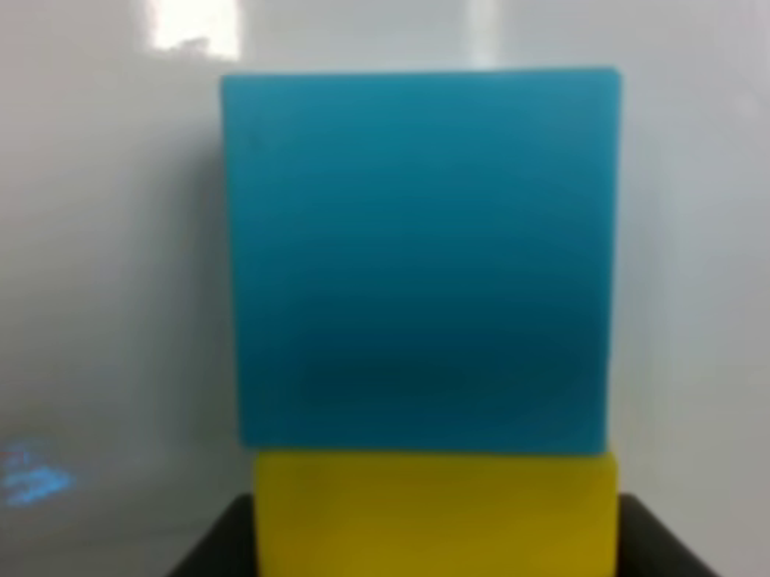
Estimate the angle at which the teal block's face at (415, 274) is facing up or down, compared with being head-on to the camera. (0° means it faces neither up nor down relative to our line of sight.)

5 deg down

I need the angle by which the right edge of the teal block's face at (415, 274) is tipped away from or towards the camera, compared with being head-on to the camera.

4 deg towards the camera

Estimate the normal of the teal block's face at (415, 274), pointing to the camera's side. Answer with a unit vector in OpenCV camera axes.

x=-0.10, y=0.10, z=-0.99

